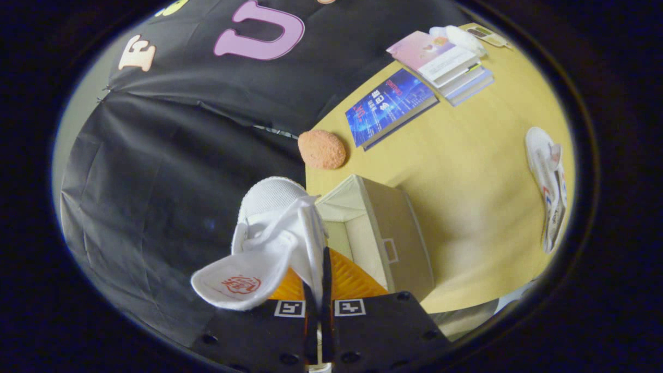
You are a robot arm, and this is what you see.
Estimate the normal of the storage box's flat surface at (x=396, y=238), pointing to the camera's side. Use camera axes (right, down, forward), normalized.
[0.63, -0.48, -0.61]

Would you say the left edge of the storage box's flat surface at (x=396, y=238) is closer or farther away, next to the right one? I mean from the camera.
Closer.

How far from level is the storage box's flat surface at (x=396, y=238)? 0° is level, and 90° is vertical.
89°.

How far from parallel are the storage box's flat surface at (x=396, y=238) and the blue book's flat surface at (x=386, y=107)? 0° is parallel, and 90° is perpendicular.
90°.

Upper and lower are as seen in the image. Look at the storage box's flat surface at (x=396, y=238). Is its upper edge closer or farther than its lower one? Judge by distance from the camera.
Farther.

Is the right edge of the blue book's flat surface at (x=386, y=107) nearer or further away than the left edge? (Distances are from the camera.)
Nearer.

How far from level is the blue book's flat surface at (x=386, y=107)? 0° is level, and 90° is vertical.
0°.

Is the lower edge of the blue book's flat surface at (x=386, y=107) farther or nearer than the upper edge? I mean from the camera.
Nearer.

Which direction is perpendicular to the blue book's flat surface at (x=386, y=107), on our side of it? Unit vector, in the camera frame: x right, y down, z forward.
[-0.75, -0.19, -0.64]

